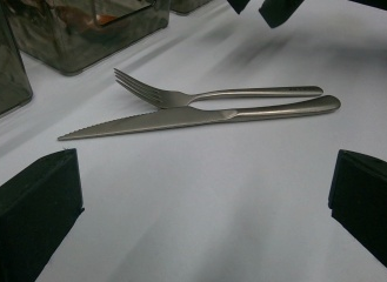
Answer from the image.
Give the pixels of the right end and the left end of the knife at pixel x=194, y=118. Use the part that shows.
x=340, y=104 and x=57, y=132

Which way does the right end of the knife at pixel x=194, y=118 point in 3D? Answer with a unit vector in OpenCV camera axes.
(0.95, -0.11, 0.28)

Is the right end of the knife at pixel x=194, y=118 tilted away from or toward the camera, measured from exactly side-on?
away

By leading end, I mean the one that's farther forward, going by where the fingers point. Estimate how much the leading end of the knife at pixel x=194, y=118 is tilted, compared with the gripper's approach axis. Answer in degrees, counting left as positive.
-75

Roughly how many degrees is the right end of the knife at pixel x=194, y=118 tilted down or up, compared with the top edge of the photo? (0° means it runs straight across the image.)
up by 6 deg

